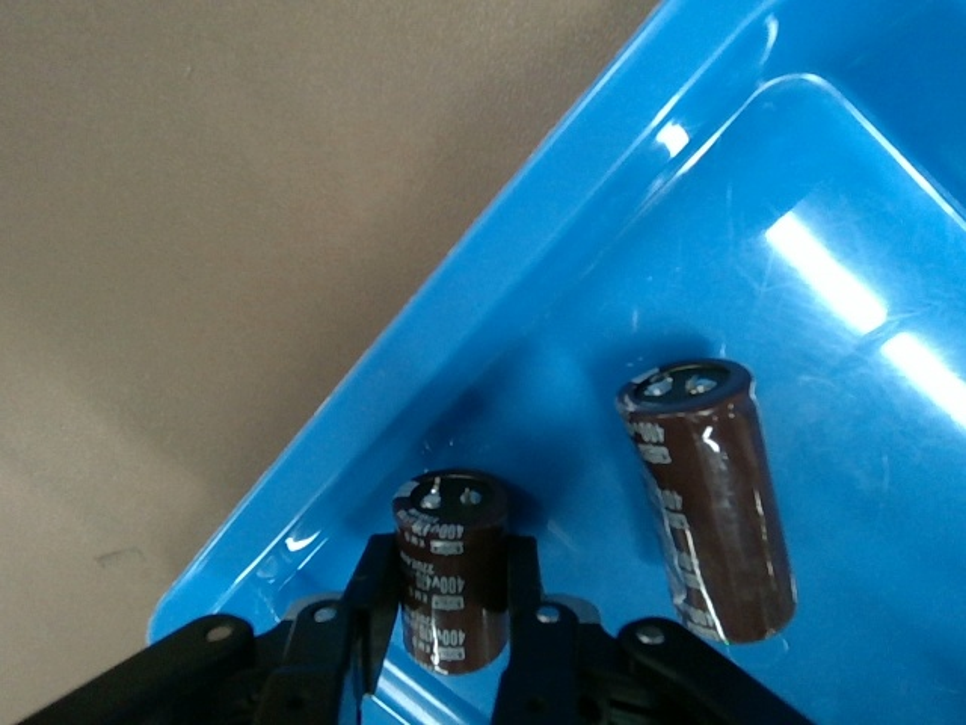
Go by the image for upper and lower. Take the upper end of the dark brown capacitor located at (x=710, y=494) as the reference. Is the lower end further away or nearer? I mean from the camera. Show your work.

Ends: lower (x=748, y=641); upper (x=675, y=363)
Axis, upper to lower (right, down, forward): (0.32, 0.92, 0.21)
Result: Further away.

